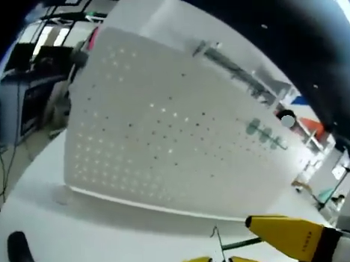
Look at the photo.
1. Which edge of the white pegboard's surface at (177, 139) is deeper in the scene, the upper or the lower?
Lower.
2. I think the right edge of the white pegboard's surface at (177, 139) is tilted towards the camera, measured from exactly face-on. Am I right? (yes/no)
No.
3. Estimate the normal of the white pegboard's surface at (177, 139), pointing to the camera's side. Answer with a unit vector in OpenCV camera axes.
x=0.13, y=0.34, z=-0.93
